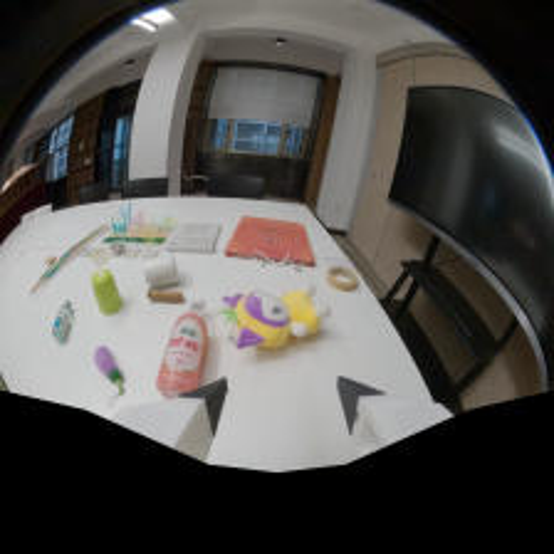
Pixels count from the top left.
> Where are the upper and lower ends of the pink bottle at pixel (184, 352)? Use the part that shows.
(199, 304) and (173, 399)
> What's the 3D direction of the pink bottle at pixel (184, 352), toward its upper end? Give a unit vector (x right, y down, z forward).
[-0.04, -0.57, 0.82]
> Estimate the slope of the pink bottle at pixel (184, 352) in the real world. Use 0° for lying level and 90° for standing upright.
1°
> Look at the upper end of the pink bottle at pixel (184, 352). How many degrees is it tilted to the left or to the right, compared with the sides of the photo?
Right by 16°
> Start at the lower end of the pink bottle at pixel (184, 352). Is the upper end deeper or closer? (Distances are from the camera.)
Deeper
